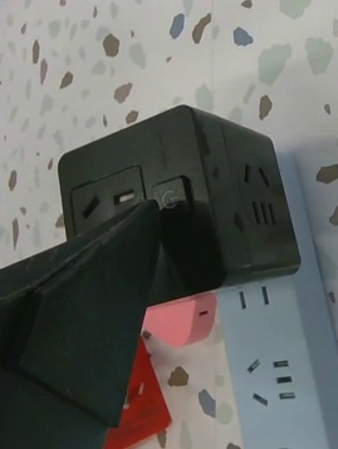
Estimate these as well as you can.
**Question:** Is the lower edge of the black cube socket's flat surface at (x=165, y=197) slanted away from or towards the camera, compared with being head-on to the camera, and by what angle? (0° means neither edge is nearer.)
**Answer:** Towards the camera by 3 degrees.

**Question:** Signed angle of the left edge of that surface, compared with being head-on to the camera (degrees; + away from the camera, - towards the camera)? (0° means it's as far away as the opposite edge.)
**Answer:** 40

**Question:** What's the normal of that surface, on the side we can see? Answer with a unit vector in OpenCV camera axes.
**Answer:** [-0.63, 0.00, -0.78]

